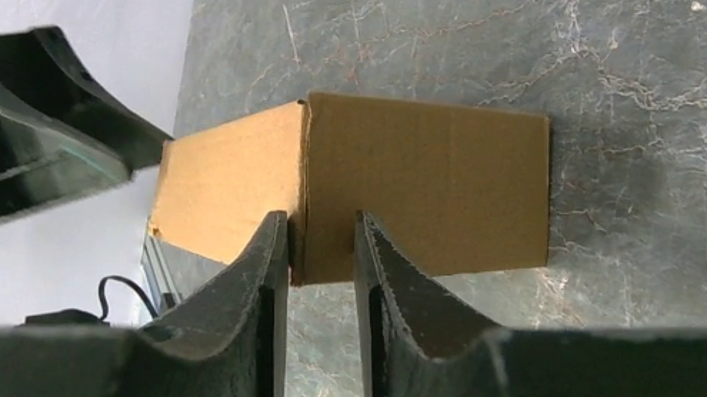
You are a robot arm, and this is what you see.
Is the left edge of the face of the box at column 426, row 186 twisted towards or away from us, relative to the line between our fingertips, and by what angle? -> 27° towards
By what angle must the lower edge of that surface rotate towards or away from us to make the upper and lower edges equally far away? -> turn it 3° towards us
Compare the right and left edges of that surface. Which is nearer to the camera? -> left
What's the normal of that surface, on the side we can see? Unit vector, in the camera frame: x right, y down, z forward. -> [0.50, 0.07, -0.86]
